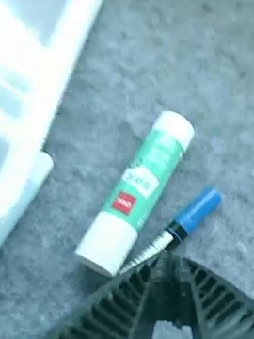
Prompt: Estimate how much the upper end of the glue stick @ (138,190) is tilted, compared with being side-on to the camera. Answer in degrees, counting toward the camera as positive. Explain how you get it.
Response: Ends: upper (181,115); lower (92,268)
Axis, lower to upper (right, down, forward): [0.48, -0.81, 0.34]
Result: -19

